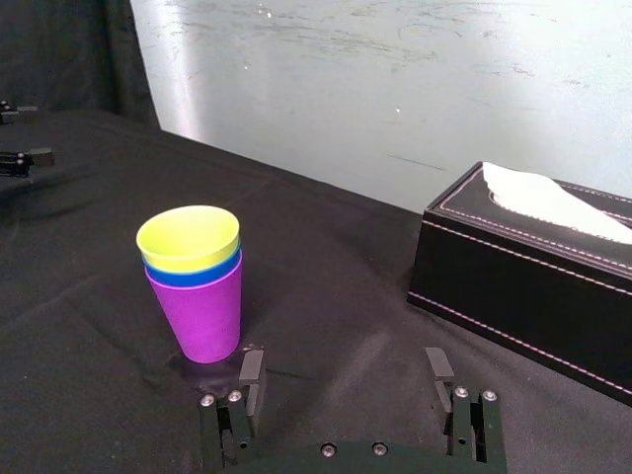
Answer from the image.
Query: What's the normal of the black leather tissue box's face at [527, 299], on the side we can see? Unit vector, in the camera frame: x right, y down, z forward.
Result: x=-0.61, y=0.41, z=-0.67
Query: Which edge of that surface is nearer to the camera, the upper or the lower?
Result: the upper edge
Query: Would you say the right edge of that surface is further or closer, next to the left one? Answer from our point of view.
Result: closer
